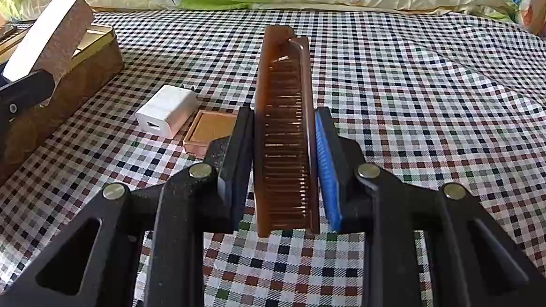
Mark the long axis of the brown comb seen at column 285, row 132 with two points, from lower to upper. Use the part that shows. column 285, row 237 and column 285, row 25
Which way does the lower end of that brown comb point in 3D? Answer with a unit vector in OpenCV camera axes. [-0.02, 0.96, -0.29]
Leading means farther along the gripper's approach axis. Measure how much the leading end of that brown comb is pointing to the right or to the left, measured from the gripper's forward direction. 0°
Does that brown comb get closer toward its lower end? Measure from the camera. Yes
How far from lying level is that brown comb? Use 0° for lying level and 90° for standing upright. 23°
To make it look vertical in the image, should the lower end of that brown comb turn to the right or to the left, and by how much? 0°
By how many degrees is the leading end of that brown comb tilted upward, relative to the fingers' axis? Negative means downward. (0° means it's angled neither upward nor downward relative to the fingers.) 36
